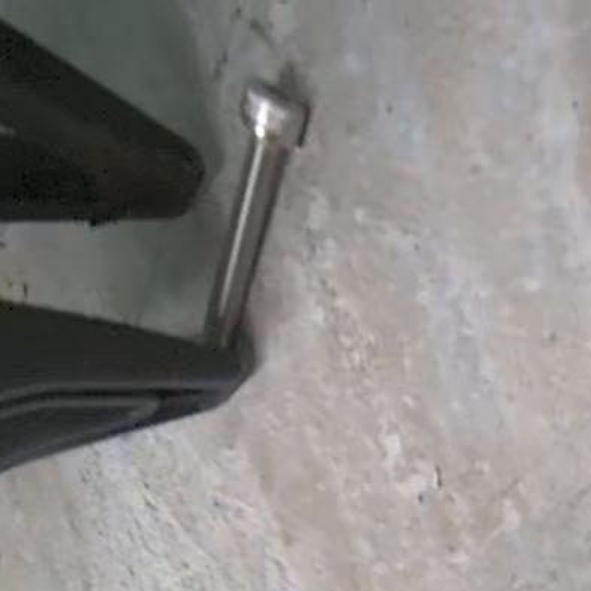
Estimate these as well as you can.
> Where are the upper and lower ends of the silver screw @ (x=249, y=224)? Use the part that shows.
(x=284, y=93) and (x=216, y=346)
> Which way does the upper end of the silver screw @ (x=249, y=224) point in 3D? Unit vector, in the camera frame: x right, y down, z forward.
(0.37, -0.91, -0.19)
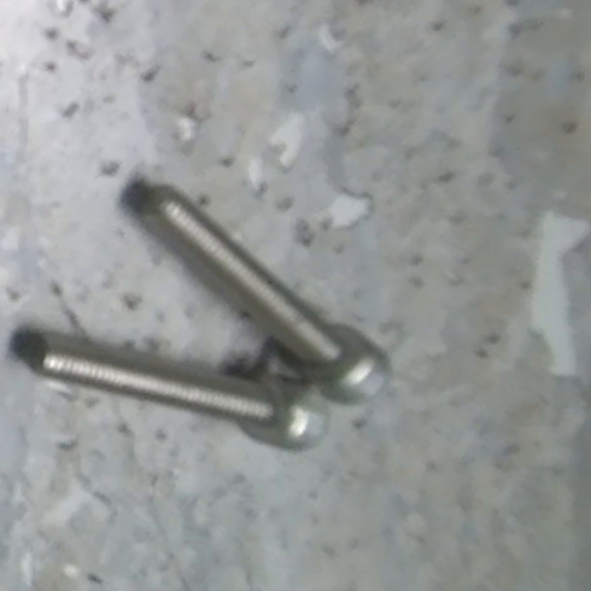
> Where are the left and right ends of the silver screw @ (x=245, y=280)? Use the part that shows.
(x=133, y=183) and (x=375, y=394)
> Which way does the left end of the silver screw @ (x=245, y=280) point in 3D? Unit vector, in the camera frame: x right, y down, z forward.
(-0.50, -0.53, -0.68)
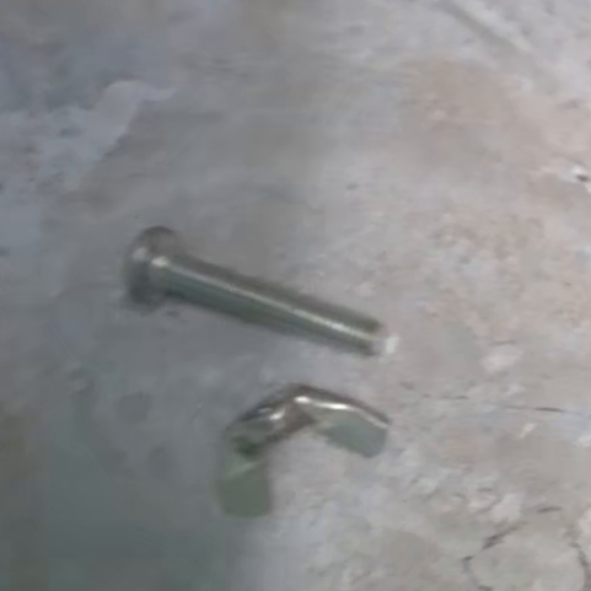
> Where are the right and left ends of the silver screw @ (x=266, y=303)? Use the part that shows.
(x=388, y=344) and (x=126, y=256)
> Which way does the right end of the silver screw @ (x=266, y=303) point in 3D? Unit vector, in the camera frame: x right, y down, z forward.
(0.83, 0.27, -0.49)
